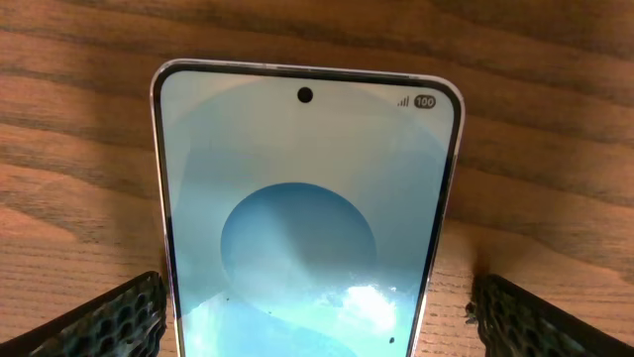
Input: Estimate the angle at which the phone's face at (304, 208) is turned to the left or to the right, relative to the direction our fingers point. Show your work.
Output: Normal (right, down, forward): x=-0.04, y=0.31, z=-0.95
Fingers: x=0.01, y=-0.44, z=0.90
Result: 2° left
